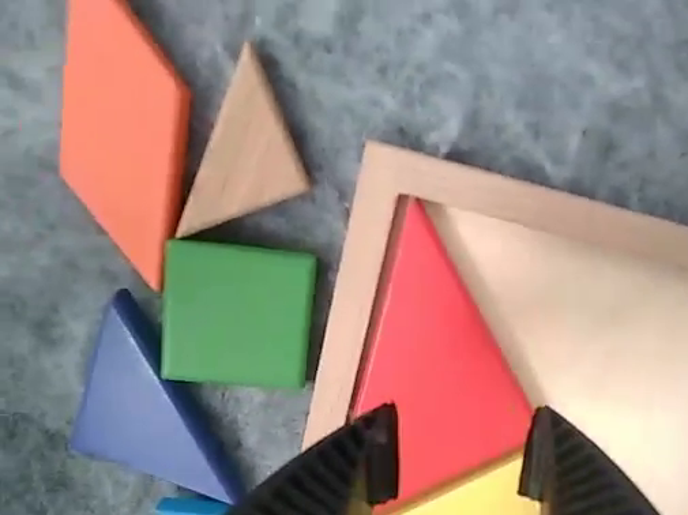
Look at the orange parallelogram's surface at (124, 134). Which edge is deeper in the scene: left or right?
Left.

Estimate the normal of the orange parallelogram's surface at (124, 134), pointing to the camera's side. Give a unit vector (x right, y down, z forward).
[-0.30, 0.17, -0.94]

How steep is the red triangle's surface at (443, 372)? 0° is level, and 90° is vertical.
1°.

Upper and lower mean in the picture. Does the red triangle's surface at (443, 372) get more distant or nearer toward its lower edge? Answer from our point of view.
More distant.

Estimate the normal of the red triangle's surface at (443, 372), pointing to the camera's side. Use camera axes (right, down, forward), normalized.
[-0.17, 0.18, -0.97]

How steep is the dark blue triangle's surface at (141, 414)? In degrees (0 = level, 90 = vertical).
1°.

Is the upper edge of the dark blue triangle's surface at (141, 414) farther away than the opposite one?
No.

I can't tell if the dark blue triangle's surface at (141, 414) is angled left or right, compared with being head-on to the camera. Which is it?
Left.

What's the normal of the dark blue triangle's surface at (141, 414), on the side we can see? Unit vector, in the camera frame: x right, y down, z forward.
[-0.19, 0.18, -0.96]

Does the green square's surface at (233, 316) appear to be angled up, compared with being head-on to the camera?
No.

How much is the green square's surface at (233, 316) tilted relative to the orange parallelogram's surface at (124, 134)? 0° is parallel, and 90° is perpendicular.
16°.

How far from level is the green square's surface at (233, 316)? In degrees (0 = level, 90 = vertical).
8°.

